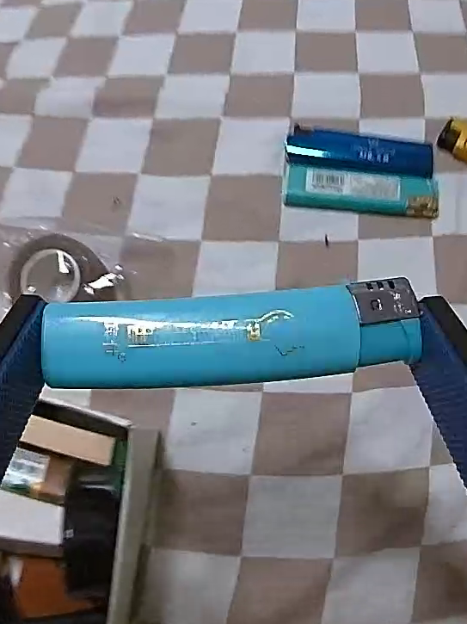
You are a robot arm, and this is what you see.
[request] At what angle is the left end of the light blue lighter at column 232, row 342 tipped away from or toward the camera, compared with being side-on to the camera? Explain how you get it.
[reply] Ends: left column 39, row 351; right column 423, row 317
Axis, right to left (right, down, forward): x=-1.00, y=0.09, z=0.00
Result: 0 deg
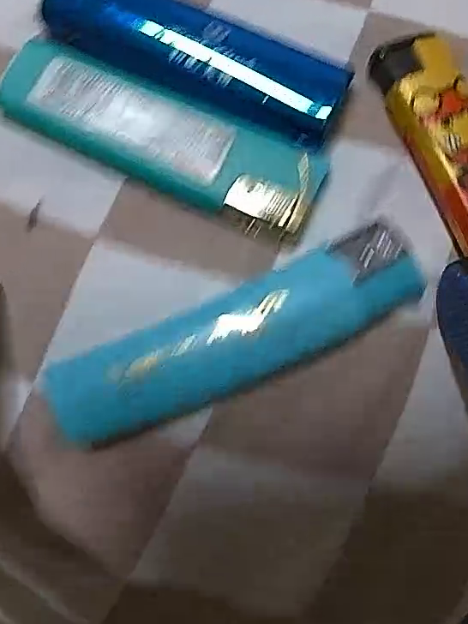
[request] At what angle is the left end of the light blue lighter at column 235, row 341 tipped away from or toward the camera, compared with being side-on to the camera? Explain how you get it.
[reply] Ends: left column 53, row 415; right column 409, row 248
Axis, right to left (right, down, forward): x=-0.90, y=0.44, z=0.00
Result: away from the camera by 2 deg
